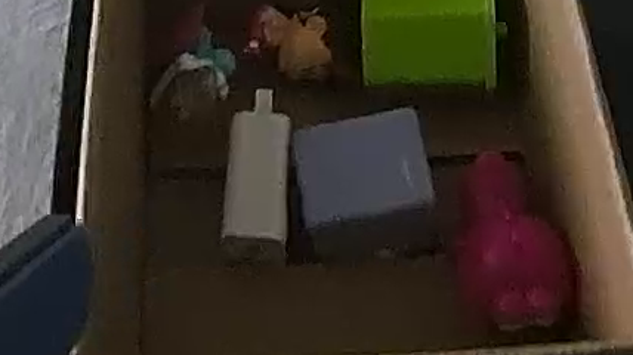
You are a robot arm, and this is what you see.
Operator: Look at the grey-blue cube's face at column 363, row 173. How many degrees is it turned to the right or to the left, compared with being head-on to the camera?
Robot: Left by 8 degrees
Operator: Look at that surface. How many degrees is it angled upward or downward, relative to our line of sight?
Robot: Up by 27 degrees
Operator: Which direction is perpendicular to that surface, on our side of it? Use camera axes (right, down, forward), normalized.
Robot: x=-0.16, y=-0.44, z=-0.88
